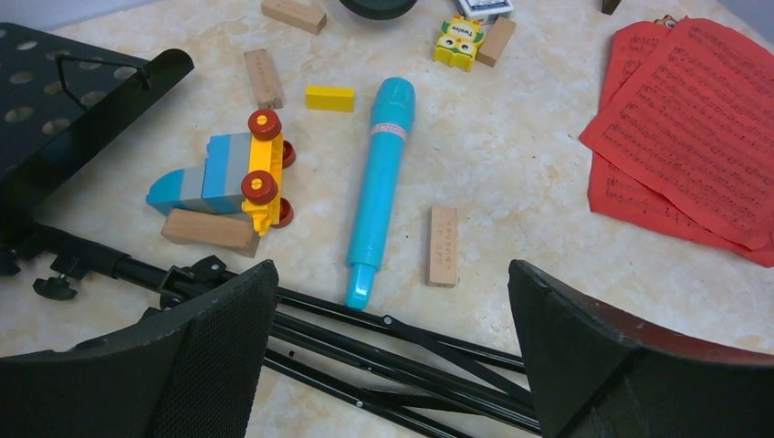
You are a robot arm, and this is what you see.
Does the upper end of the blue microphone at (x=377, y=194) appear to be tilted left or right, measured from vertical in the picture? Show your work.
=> Ends: upper (x=400, y=77); lower (x=354, y=308)
Result: right
